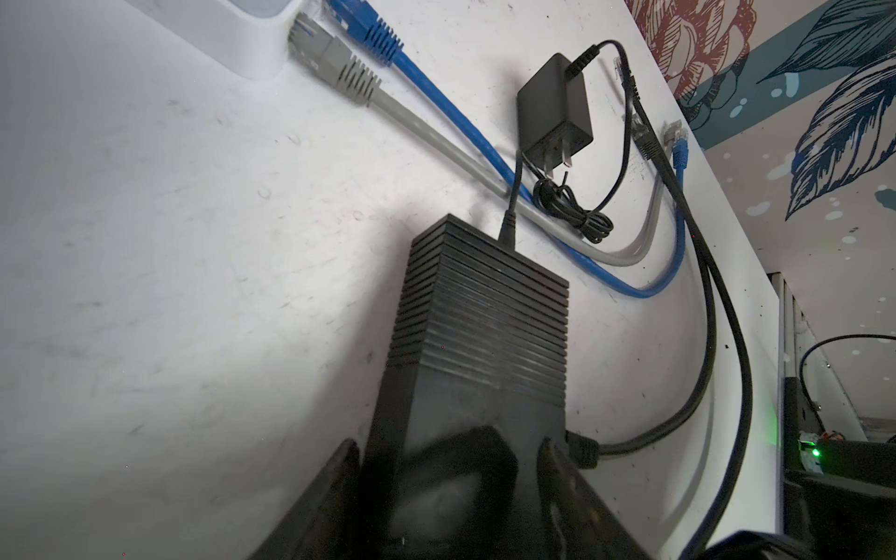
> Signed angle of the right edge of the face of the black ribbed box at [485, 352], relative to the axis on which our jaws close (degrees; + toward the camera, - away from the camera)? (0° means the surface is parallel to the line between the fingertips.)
-30
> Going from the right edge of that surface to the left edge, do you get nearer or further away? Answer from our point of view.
Nearer.
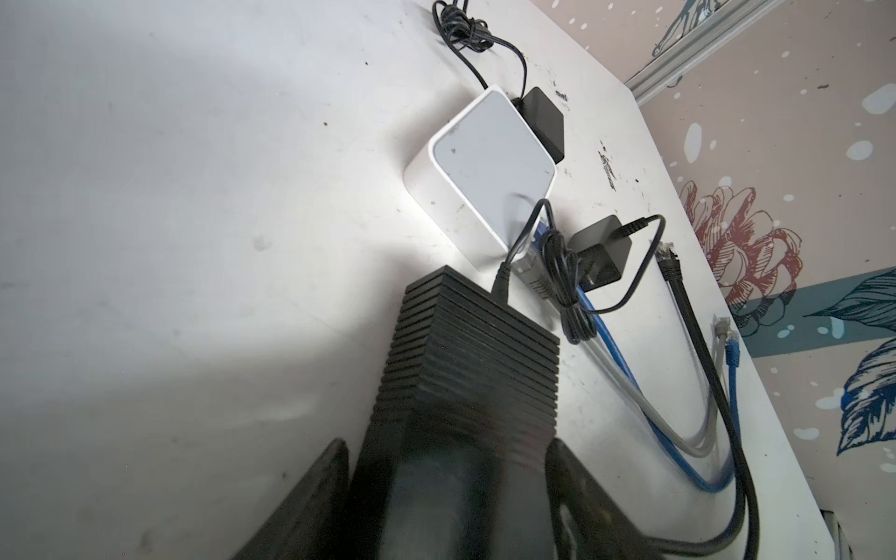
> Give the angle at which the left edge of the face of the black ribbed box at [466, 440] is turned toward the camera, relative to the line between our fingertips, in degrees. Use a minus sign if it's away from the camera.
35
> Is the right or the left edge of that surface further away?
Right.
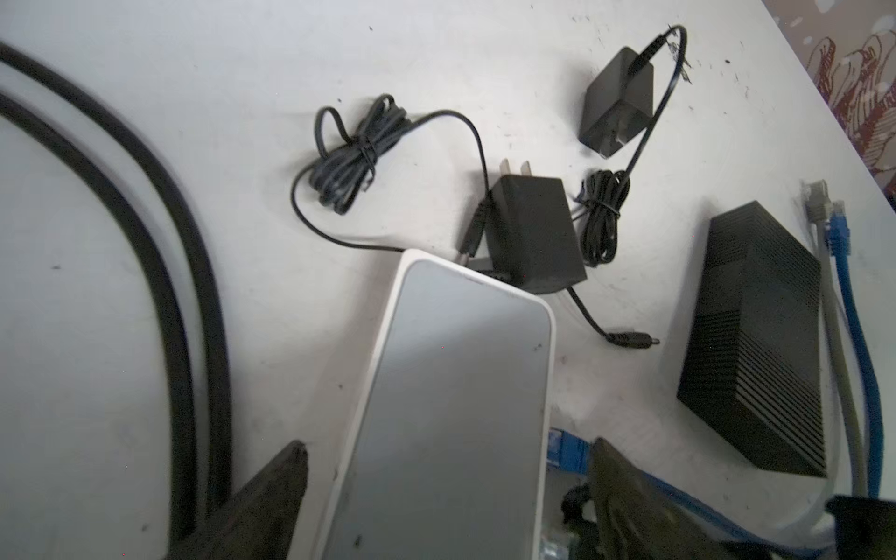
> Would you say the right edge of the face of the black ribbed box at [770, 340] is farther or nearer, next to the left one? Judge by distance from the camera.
Farther.
